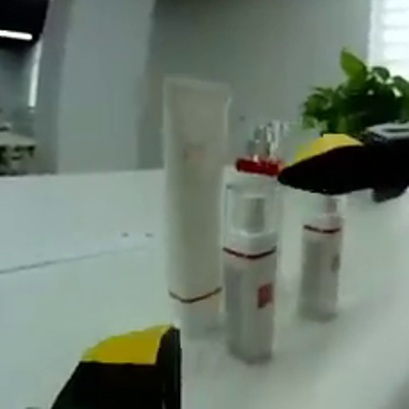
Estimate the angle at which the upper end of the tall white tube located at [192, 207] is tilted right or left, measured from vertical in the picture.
0 degrees

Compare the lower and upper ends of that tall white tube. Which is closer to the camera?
Upper

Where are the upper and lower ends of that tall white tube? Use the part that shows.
[196, 78] and [198, 334]

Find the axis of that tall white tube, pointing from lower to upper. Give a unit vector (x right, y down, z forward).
[0.01, -0.98, -0.19]

